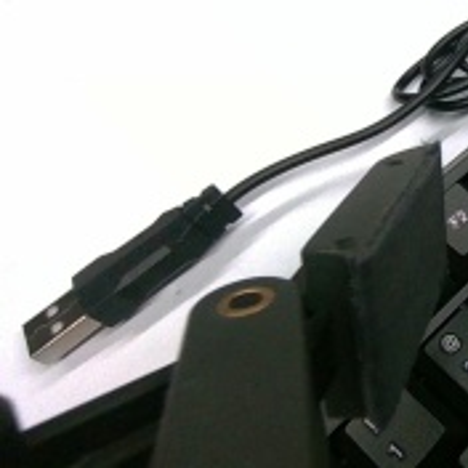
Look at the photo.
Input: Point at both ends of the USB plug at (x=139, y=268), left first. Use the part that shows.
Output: (x=28, y=353) and (x=228, y=199)
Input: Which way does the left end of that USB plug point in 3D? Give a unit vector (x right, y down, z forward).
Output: [-0.74, 0.67, 0.03]
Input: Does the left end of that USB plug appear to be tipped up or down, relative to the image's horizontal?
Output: Down
